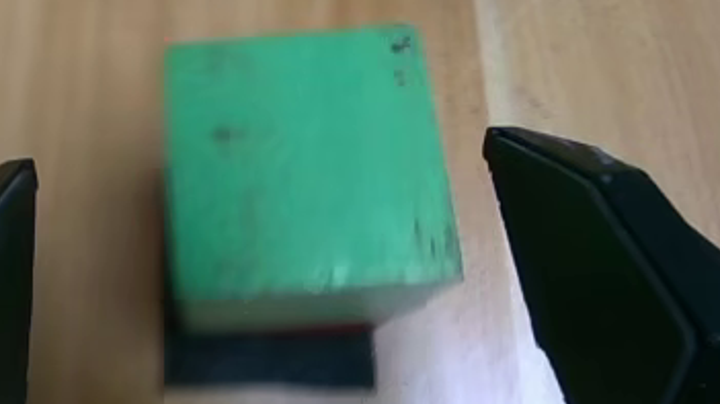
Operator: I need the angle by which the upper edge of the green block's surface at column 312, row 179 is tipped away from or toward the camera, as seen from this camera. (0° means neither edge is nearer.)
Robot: 16 degrees away
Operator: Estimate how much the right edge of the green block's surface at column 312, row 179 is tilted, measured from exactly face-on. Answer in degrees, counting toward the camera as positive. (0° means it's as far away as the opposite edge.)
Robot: -4
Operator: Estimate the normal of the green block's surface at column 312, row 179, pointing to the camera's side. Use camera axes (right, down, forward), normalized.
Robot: (0.12, -0.24, -0.96)
